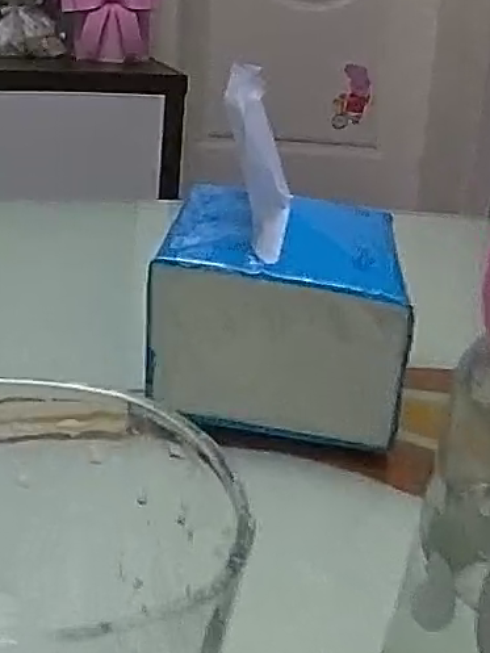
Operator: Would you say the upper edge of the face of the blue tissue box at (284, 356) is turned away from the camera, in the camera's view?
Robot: Nope
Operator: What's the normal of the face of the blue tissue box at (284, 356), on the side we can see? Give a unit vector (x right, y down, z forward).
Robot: [-0.09, 0.32, -0.94]
